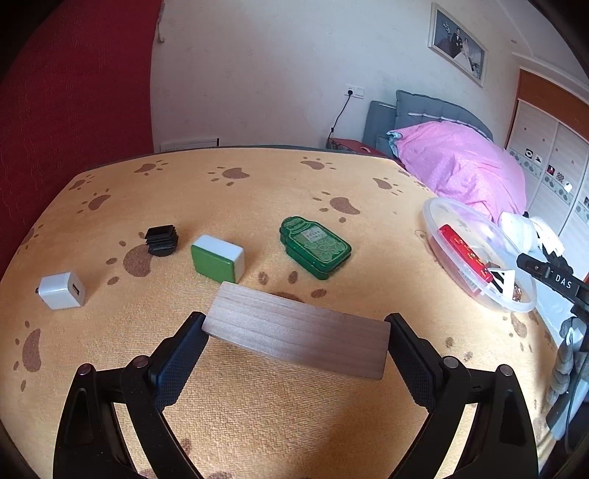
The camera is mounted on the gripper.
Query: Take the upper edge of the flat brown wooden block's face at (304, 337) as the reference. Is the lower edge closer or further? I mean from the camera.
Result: Closer.
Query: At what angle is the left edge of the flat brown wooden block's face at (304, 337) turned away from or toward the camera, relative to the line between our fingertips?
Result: 1° away.
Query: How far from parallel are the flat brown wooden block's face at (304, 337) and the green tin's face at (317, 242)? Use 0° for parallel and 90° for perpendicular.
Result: 13°.
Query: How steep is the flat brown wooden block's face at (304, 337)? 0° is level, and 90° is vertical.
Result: 15°.
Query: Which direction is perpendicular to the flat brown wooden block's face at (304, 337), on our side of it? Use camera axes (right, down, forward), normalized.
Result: (0.00, -0.62, -0.79)
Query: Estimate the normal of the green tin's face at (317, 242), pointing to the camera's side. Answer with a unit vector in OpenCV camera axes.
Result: (0.15, -0.73, -0.66)
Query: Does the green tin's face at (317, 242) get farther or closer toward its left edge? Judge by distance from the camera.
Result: Closer.
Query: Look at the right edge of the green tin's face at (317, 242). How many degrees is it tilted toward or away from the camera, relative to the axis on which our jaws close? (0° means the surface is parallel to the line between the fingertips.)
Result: 8° away.
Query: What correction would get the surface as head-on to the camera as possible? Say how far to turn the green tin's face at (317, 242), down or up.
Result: Turn it 48° down.
